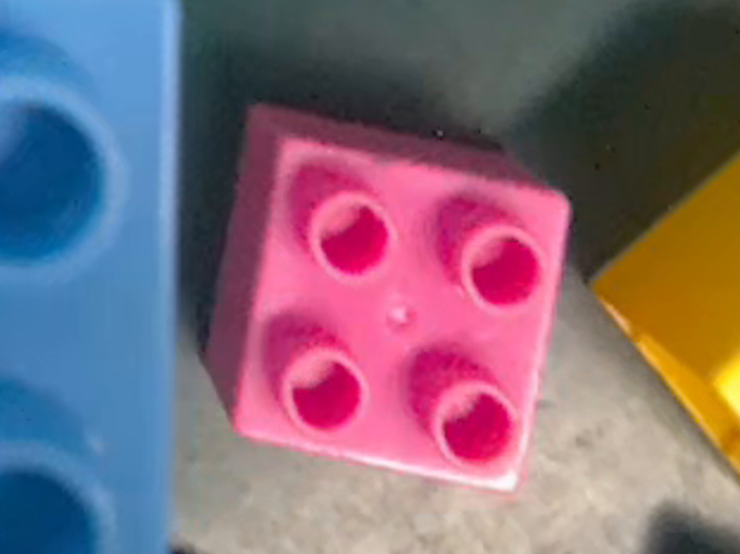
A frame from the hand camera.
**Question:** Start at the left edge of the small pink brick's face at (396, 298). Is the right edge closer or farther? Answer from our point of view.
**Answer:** farther

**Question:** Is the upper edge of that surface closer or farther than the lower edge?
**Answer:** closer

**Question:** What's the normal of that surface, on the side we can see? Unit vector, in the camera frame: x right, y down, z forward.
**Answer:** (0.23, 0.26, -0.94)

